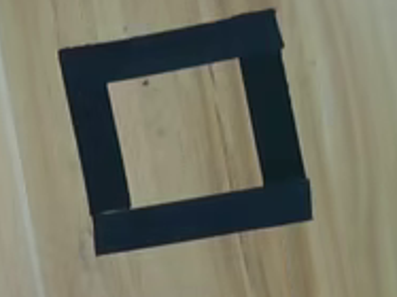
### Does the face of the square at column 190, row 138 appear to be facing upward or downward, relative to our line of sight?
Up

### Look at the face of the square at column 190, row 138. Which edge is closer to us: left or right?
Left

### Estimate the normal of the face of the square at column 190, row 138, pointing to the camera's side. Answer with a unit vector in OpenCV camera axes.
(0.27, -0.22, -0.94)

